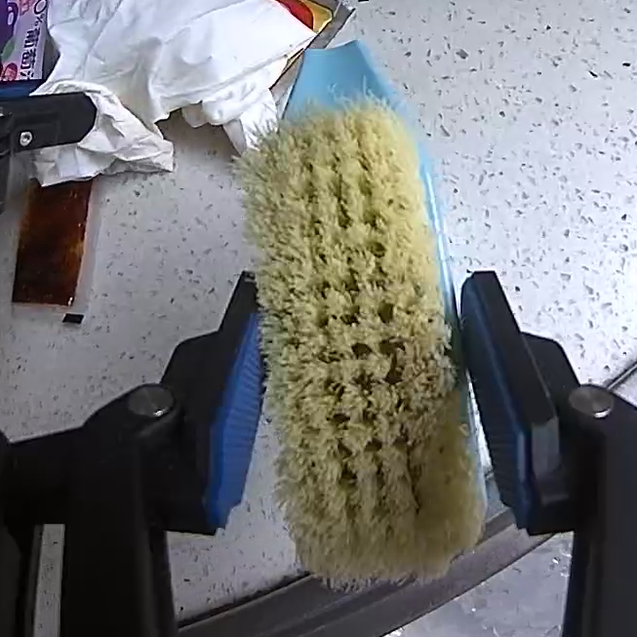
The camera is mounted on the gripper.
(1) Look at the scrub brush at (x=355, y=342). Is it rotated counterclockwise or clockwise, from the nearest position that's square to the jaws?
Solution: CCW.
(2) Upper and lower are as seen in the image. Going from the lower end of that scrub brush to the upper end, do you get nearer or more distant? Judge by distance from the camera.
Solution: More distant.
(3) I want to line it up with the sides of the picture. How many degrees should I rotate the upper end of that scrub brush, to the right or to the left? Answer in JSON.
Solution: {"turn": "right", "degrees": 7}
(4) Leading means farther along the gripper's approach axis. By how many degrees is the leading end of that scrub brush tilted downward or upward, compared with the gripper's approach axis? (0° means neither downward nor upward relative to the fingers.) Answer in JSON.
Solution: {"direction": "up", "degrees": 48}
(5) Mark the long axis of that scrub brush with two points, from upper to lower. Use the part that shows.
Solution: (x=327, y=99) and (x=388, y=582)
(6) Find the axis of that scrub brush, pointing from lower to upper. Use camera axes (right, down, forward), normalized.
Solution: [-0.10, -0.98, 0.18]
